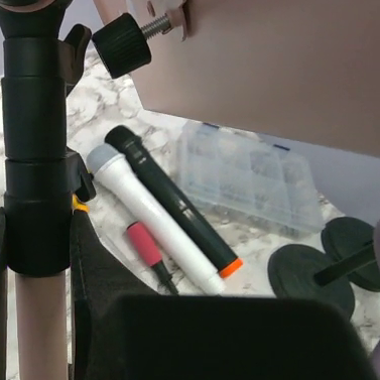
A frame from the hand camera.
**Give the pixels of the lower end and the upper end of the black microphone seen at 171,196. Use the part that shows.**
234,271 and 114,128

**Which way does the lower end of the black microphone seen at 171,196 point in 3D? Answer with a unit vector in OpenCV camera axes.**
(0.63, 0.77, -0.11)

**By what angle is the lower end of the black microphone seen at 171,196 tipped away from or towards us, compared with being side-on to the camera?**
Towards by 7°.

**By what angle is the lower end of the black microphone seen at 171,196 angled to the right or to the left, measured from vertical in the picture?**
Right by 40°.

